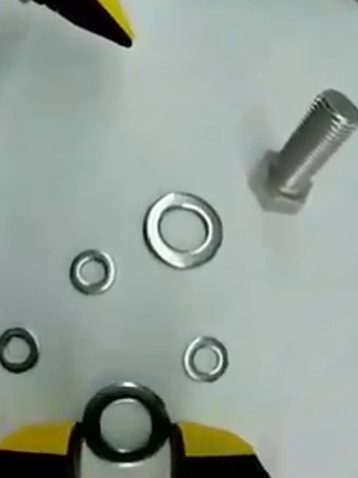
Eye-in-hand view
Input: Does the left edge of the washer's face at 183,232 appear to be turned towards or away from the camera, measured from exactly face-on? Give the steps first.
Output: Normal (right, down, forward): [0.17, -0.36, -0.92]
Result: Towards.
